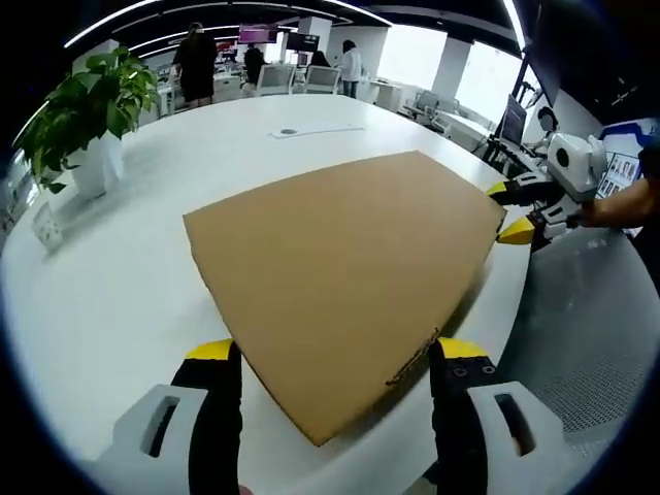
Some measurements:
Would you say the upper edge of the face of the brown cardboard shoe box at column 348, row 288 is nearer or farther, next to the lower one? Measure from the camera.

Farther

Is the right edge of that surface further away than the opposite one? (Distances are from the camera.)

Yes

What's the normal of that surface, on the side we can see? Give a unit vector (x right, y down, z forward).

(0.15, -0.66, -0.74)

